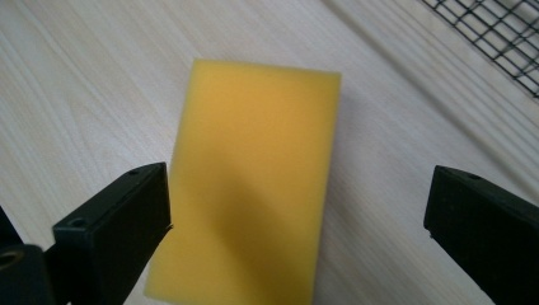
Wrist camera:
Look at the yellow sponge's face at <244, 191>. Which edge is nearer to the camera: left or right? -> right
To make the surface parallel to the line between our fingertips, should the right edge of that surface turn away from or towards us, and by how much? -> turn it 8° away from us
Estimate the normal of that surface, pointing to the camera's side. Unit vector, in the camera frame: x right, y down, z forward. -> (-0.12, -0.12, -0.98)
